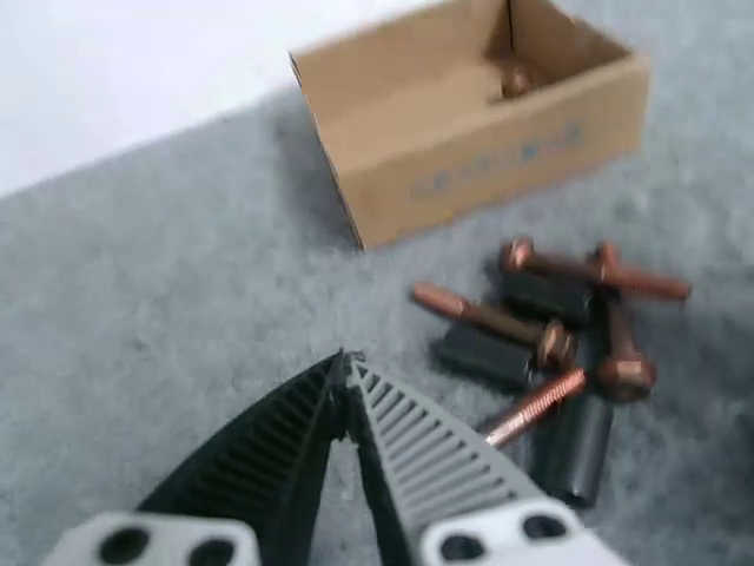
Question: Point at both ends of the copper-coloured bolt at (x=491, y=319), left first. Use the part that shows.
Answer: (x=413, y=289) and (x=575, y=353)

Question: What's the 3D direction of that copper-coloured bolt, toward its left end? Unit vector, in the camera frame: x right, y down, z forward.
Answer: [-0.69, -0.28, 0.67]

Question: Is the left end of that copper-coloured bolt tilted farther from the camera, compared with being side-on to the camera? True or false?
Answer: true

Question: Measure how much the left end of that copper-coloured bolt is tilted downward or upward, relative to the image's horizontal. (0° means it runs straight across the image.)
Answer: 21° up

